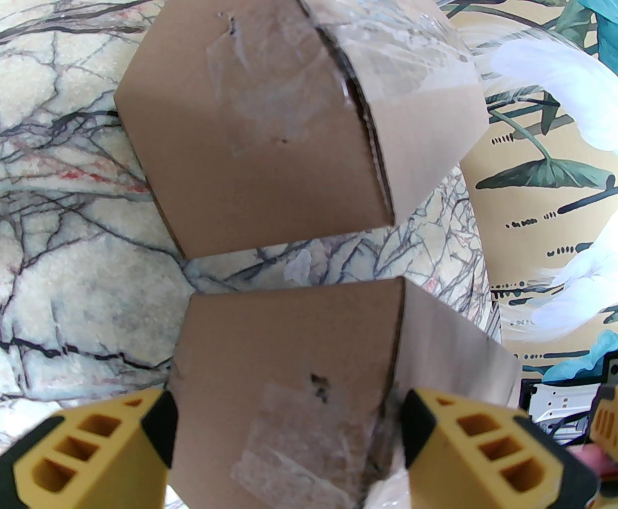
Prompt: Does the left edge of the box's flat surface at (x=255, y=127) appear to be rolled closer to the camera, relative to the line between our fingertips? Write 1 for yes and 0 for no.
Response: 0

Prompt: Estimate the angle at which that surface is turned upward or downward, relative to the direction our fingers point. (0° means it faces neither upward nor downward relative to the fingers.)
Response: 11 degrees down.

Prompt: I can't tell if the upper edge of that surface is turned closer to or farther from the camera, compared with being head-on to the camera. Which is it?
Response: Closer.

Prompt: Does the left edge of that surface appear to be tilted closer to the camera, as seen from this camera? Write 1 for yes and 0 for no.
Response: 0

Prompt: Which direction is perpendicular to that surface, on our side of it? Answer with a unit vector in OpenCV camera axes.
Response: [-0.60, 0.48, -0.64]

